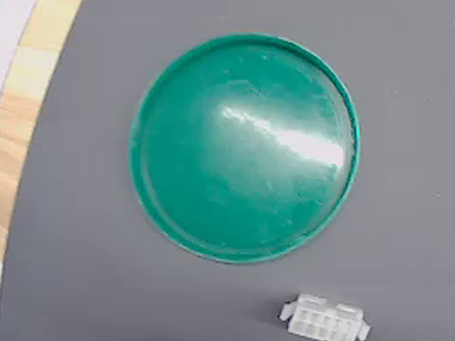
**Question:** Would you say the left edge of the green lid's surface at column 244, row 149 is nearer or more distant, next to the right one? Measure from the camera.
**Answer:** More distant.

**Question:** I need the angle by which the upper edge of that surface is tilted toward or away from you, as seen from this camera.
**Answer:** Away from me by 10°.

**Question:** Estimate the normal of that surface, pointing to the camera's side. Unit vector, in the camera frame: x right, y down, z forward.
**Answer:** x=-0.22, y=-0.13, z=-0.97

